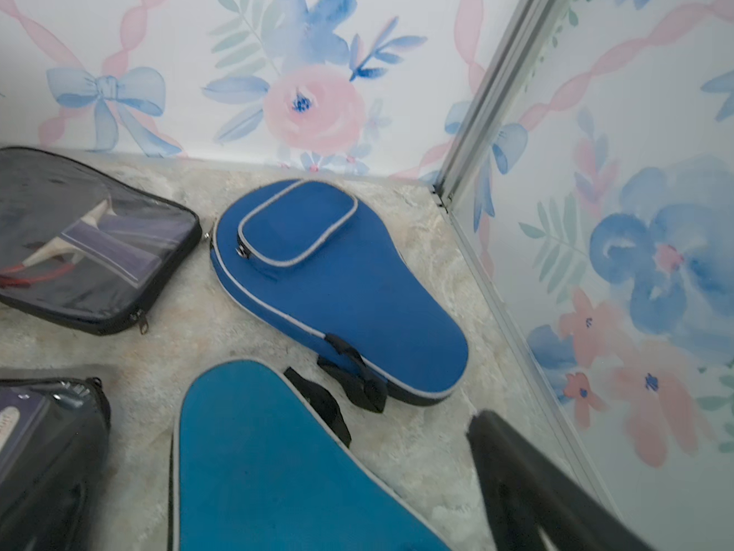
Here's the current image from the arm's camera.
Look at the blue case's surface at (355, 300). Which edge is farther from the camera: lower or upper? Upper
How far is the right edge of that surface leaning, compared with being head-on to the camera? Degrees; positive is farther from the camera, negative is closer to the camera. 16
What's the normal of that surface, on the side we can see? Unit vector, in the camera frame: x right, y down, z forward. (0.25, -0.57, -0.78)
